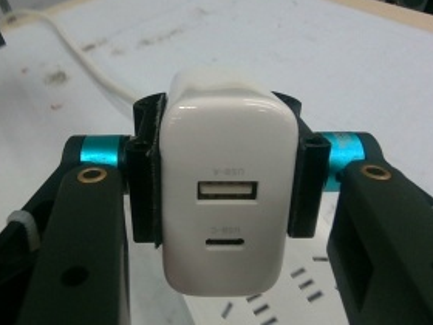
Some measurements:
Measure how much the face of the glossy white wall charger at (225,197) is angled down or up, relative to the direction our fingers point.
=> down by 1°
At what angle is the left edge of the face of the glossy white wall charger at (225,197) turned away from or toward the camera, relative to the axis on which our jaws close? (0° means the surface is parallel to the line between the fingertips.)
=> away by 2°
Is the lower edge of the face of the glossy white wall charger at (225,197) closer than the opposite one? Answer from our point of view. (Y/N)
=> N
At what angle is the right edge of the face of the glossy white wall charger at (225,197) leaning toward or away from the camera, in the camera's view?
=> away by 5°
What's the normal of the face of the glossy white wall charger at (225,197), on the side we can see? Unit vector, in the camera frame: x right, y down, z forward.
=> (0.06, 0.38, -0.92)
